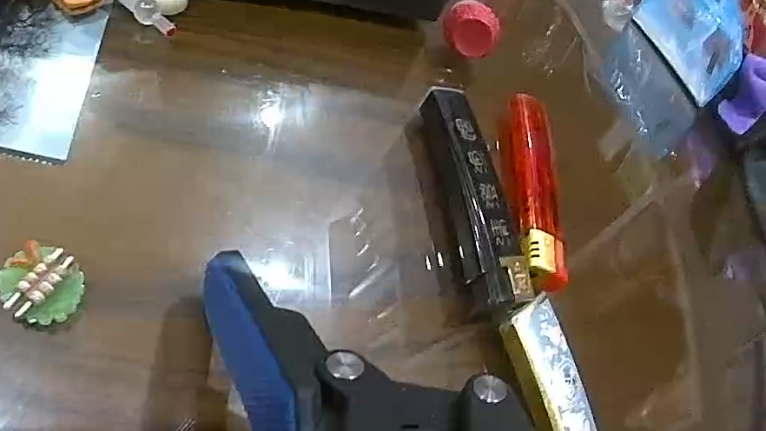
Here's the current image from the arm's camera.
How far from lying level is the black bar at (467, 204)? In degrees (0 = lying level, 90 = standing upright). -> 0°
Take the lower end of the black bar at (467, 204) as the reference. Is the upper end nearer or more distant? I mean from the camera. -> More distant
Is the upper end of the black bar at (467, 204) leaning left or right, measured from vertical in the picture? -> Left
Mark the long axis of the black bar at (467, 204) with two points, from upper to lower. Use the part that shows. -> (431, 87) and (490, 323)
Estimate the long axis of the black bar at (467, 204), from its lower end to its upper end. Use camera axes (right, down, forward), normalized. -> (-0.19, -0.88, 0.44)
